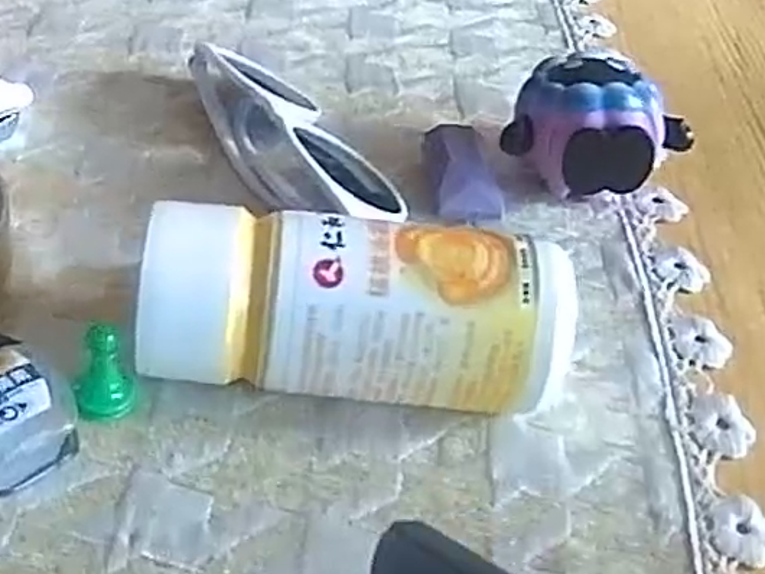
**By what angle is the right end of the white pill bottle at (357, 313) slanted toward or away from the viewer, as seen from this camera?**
away by 4°

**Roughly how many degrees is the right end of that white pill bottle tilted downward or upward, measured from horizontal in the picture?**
down by 6°

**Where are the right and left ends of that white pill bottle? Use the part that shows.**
(574, 337) and (138, 288)

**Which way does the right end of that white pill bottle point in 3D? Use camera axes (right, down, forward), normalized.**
(0.99, 0.11, 0.09)

